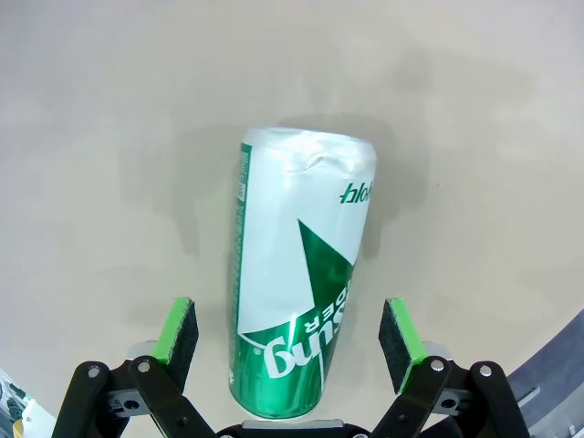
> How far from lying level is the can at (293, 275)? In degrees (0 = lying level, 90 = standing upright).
1°
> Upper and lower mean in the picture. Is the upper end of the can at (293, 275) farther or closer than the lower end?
closer
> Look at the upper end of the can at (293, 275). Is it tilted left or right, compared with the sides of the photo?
right
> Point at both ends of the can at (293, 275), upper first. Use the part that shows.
(313, 130) and (272, 419)
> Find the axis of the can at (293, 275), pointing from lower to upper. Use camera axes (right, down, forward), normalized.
(0.12, -0.95, -0.29)
